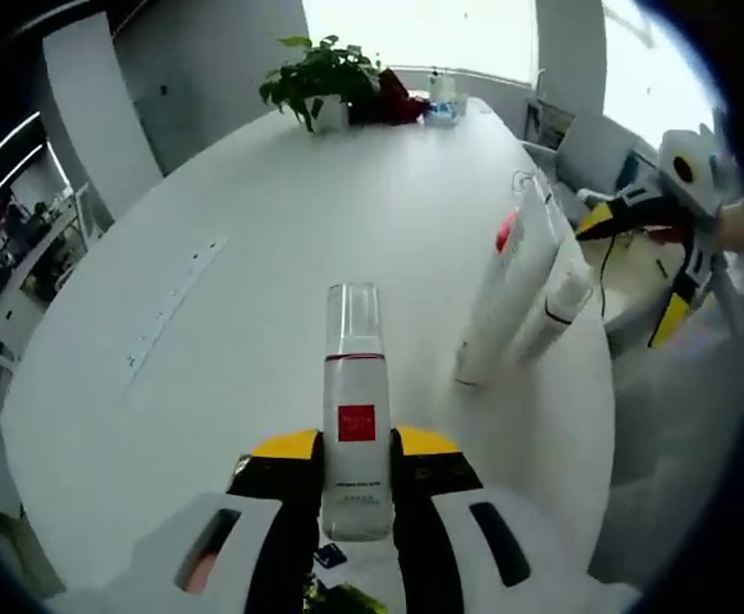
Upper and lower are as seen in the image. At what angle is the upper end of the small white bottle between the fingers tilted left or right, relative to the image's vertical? 2° left.
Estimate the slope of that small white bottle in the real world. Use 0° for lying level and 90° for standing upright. 4°.
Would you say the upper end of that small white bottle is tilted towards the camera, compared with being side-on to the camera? No.
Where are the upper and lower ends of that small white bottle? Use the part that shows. [350, 284] and [359, 540]
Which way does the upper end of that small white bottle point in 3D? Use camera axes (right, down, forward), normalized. [-0.08, -0.84, 0.54]
